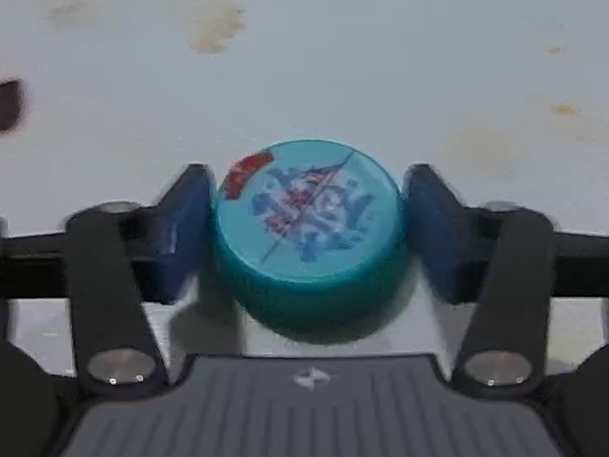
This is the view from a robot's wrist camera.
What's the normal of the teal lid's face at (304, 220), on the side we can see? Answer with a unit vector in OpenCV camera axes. (-0.03, -0.55, -0.83)
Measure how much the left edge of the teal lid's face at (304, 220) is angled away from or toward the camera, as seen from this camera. away by 2 degrees
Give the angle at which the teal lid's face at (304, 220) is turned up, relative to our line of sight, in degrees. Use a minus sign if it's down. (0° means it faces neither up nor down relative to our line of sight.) 34
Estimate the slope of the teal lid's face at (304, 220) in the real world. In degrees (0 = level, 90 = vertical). 2 degrees
